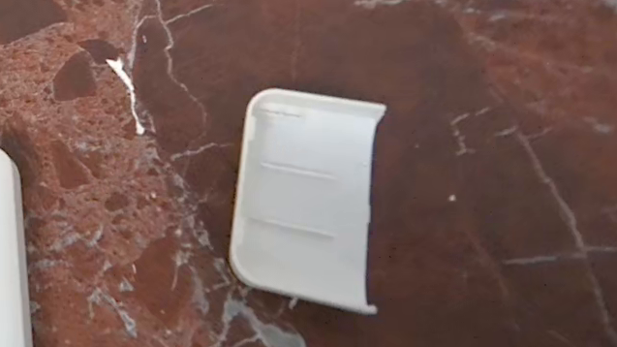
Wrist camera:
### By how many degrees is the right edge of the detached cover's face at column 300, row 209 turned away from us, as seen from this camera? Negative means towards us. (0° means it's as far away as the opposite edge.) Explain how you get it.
Normal (right, down, forward): (0.44, -0.23, -0.87)
Result: 26

